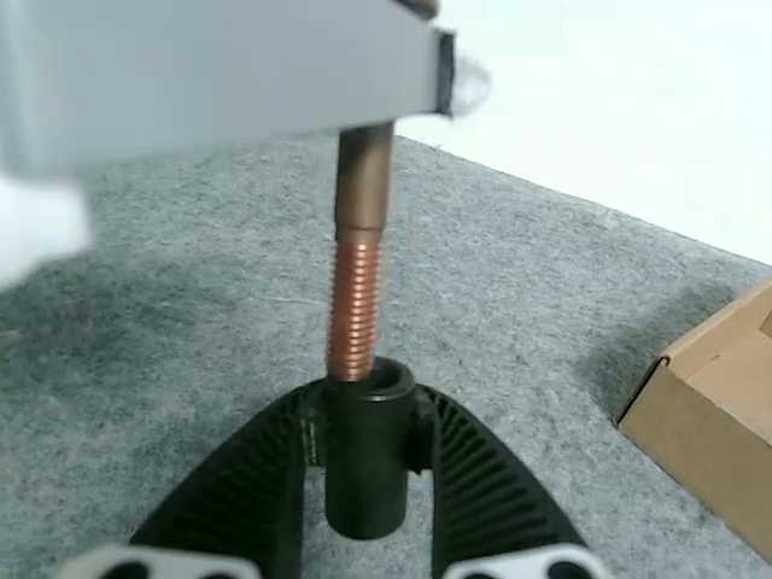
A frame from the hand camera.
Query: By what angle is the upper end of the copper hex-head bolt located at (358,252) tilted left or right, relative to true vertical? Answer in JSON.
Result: {"direction": "left", "degrees": 3}
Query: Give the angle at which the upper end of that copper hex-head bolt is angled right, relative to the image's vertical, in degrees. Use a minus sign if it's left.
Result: 4
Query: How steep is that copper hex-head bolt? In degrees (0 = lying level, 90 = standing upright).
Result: 71°
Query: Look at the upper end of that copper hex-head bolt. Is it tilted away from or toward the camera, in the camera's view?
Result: Toward
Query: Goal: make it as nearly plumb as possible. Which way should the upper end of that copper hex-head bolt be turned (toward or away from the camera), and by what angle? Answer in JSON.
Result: {"turn": "toward", "degrees": 19}
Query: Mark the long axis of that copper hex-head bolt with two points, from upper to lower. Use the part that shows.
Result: (366,119) and (349,381)
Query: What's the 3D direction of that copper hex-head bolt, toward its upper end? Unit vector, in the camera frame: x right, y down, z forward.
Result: (0.08, -0.93, -0.35)
